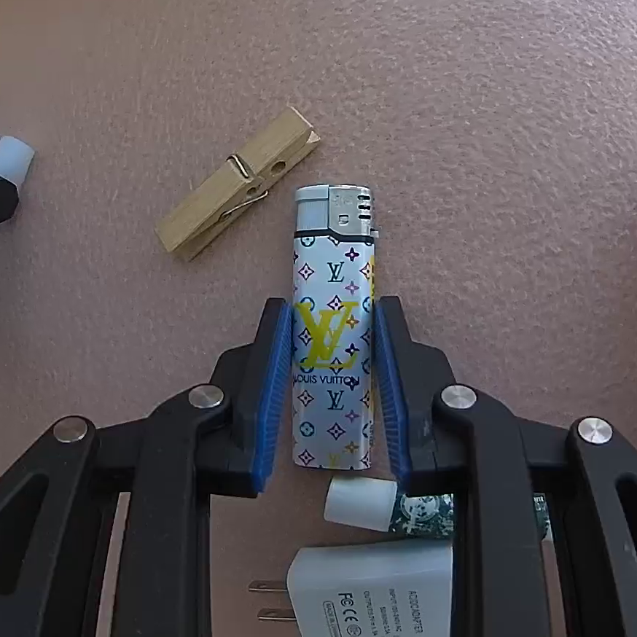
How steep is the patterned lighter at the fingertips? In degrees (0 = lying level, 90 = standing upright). 2°
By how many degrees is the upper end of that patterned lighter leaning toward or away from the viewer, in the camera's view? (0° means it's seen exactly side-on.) 3° toward the viewer
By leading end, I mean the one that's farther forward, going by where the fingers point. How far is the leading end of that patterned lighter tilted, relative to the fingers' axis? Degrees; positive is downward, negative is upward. -61
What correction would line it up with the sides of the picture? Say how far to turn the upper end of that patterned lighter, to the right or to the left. turn it 1° to the left
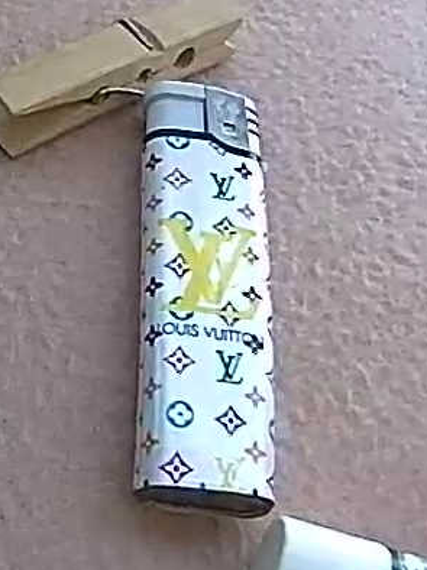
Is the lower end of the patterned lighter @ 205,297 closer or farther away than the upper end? closer
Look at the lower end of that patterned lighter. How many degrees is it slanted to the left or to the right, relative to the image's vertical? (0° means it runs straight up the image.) 1° to the right
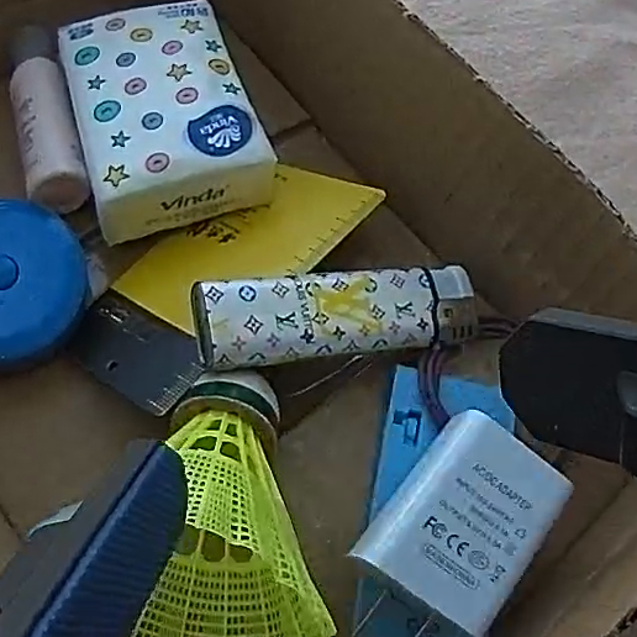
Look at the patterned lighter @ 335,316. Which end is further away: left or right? the right end
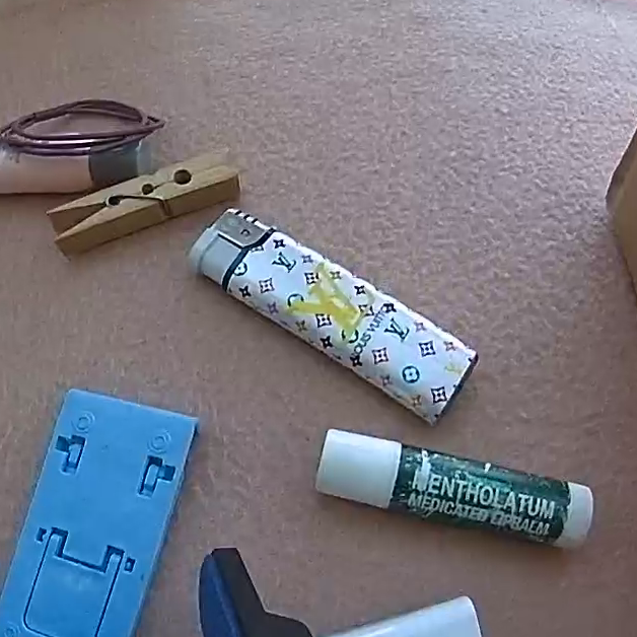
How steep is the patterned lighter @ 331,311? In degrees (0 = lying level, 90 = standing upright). 0°
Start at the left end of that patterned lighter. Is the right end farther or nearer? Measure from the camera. nearer
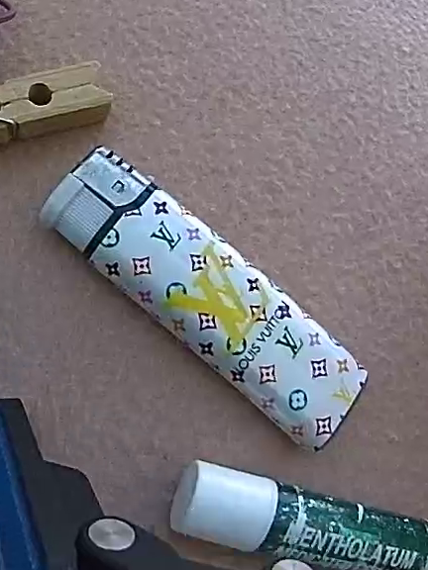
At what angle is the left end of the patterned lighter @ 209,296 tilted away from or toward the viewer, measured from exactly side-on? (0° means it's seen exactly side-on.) 4° toward the viewer
